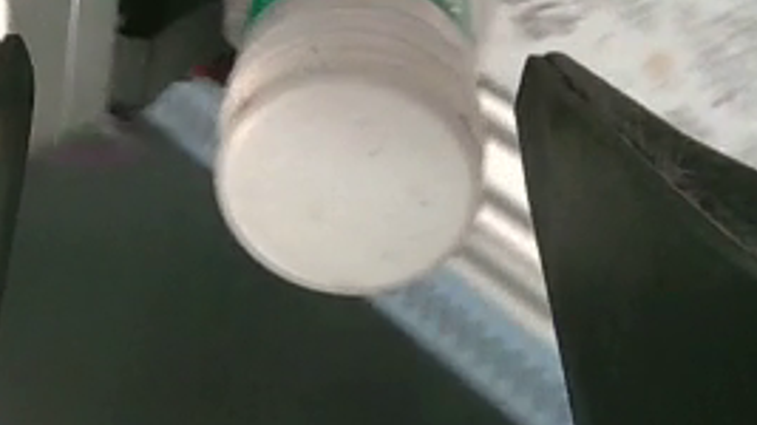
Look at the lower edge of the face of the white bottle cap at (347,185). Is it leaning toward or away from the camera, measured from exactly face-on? away
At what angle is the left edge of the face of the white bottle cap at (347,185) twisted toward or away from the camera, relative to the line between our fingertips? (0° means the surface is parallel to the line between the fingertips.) away by 6 degrees
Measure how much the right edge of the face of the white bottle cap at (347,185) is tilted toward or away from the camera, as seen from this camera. toward by 4 degrees
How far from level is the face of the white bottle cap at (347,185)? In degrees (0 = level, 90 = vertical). 38 degrees
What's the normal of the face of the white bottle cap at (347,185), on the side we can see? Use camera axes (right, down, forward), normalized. (-0.04, 0.53, -0.85)
